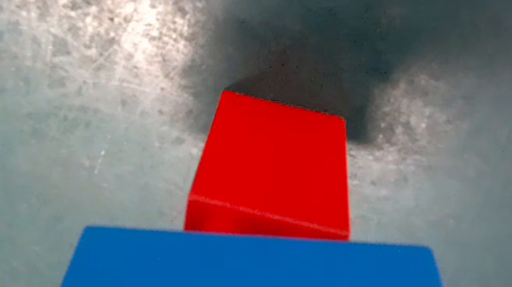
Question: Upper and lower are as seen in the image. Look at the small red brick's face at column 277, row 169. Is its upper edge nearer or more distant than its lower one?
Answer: More distant

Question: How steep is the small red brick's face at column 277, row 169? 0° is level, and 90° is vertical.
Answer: 87 degrees

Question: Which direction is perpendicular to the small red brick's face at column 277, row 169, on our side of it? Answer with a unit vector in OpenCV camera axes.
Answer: (0.18, -0.77, -0.61)

